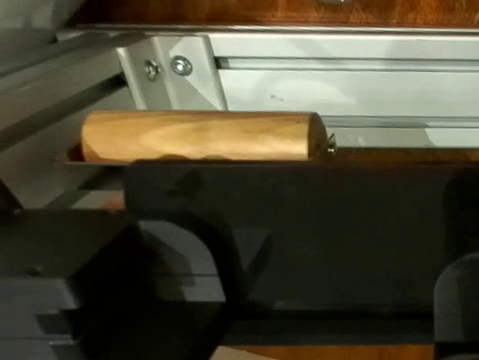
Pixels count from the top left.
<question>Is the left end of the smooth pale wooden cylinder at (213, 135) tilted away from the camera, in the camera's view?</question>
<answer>Yes</answer>
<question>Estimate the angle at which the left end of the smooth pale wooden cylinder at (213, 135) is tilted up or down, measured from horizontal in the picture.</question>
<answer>Up by 1 degree</answer>
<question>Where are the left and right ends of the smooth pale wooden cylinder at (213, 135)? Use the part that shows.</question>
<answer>(79, 134) and (327, 137)</answer>
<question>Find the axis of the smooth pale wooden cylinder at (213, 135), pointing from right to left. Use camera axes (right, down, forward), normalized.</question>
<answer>(-0.93, 0.02, 0.37)</answer>
